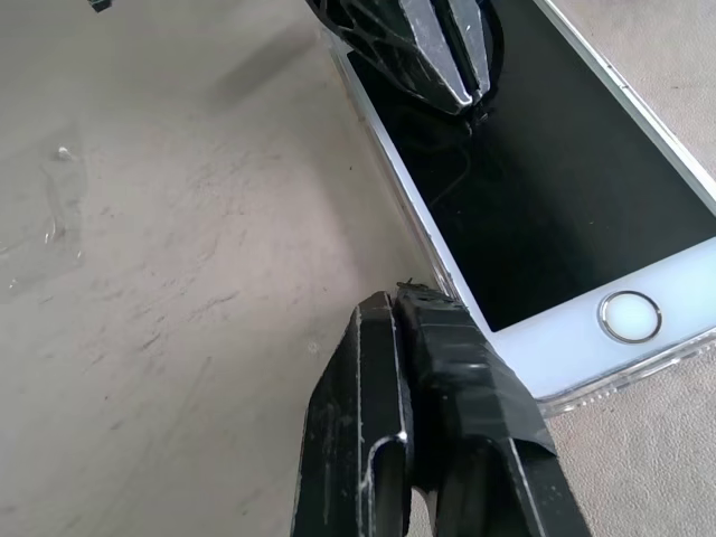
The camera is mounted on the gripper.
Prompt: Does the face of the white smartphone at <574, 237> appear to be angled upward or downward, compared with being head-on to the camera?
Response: upward

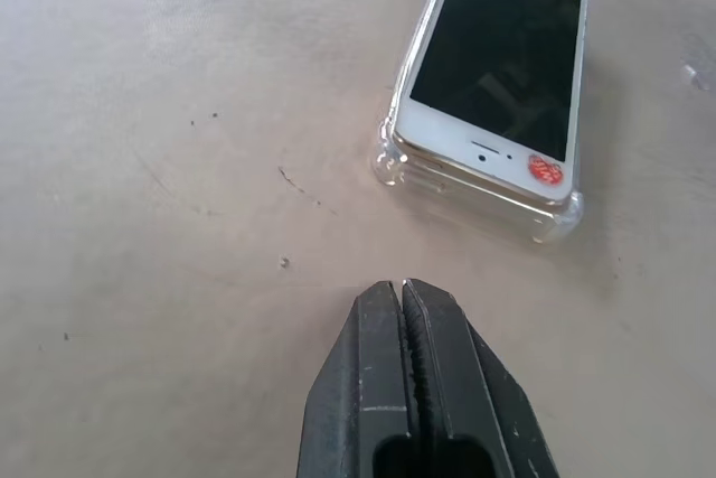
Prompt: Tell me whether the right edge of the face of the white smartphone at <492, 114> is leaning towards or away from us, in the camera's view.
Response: away from us

